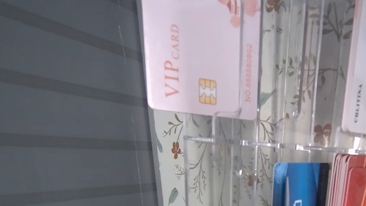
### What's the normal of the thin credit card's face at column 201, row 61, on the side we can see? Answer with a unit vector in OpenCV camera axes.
x=-0.08, y=-0.10, z=-0.99

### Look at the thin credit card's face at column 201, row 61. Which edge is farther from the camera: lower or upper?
Upper.

